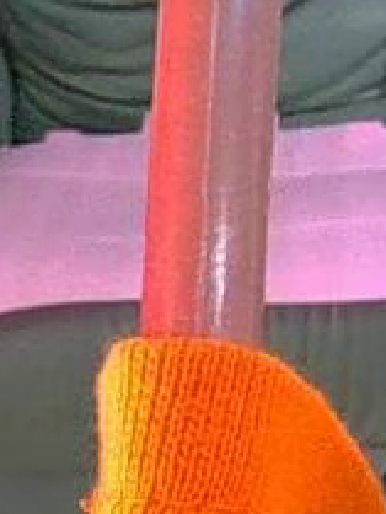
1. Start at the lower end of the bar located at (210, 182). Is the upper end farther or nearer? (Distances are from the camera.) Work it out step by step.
Ends: upper (224, 1); lower (198, 343)
Axis, lower to upper (right, down, forward): (0.06, -0.91, 0.41)
Result: farther
